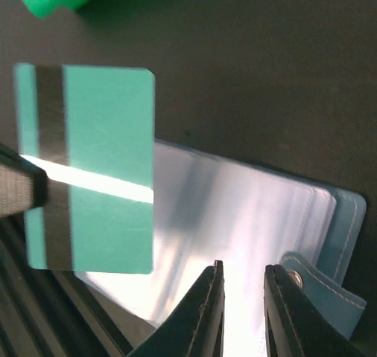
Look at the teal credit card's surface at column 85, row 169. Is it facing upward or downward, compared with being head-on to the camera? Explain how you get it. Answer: Normal (right, down, forward): x=-0.17, y=0.17, z=-0.97
Result: downward
